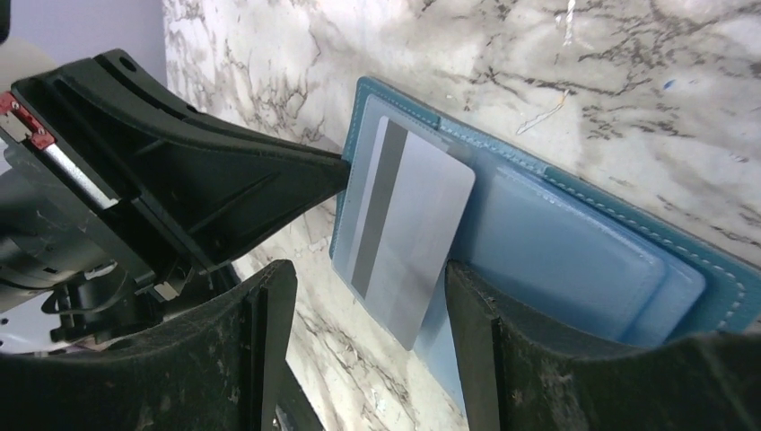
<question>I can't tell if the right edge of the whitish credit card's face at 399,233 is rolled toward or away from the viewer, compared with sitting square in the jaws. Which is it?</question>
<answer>Toward the viewer</answer>
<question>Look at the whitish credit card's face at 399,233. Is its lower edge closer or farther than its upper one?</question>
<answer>Farther</answer>
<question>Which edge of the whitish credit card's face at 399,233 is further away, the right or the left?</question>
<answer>The left edge</answer>
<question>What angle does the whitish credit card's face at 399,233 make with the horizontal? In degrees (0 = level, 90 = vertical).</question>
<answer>2°</answer>
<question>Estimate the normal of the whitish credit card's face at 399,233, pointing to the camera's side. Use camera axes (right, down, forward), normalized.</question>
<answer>x=-0.79, y=0.13, z=-0.59</answer>
